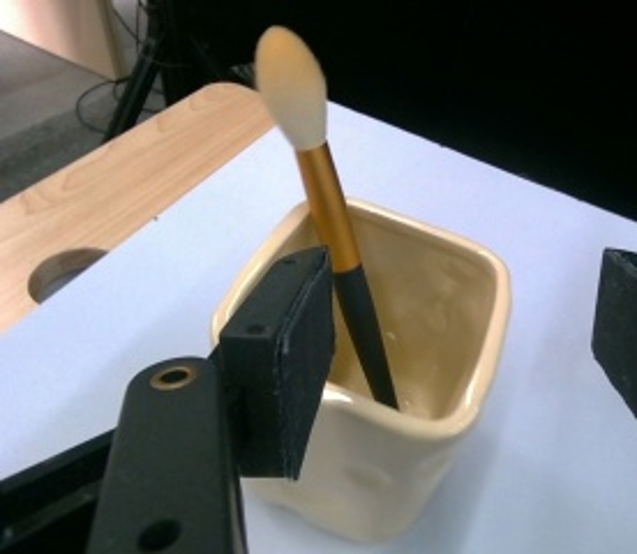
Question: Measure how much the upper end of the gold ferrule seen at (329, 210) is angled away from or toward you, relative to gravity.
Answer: 19 deg away

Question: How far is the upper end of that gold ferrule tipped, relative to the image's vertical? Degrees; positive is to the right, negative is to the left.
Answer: -18

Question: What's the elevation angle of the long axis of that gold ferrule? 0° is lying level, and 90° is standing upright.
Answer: 62 deg

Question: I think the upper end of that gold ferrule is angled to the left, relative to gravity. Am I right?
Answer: yes

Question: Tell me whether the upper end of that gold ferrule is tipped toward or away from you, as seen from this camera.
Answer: toward

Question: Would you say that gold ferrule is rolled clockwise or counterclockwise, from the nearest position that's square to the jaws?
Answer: CCW

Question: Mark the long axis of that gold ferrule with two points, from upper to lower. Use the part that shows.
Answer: (309, 148) and (349, 270)

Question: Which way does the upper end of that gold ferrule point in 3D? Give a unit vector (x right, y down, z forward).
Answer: x=-0.30, y=-0.84, z=-0.45

